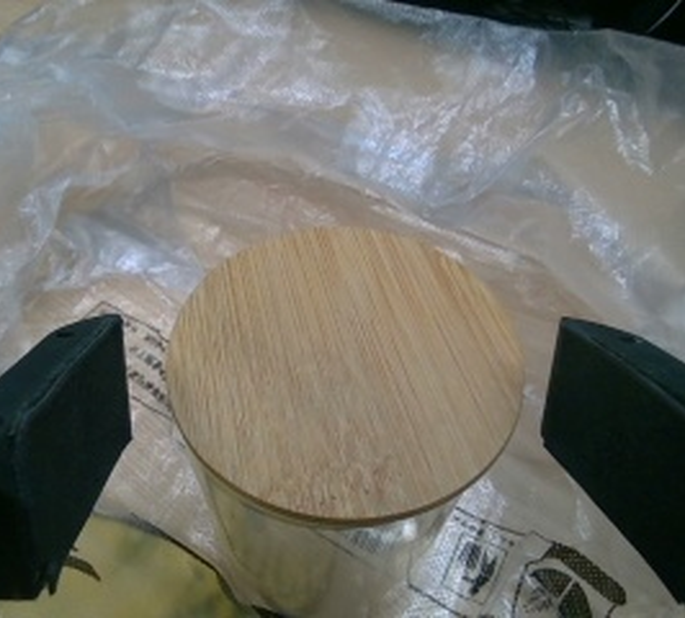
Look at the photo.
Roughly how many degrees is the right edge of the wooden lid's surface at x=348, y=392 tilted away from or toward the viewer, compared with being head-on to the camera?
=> 3° away.
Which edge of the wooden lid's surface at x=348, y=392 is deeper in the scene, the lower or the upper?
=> Upper.
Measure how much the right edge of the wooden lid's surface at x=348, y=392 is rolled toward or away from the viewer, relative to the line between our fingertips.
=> 3° toward.
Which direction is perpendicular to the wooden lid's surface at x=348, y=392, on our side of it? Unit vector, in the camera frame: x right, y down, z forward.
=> x=0.03, y=-0.65, z=-0.76
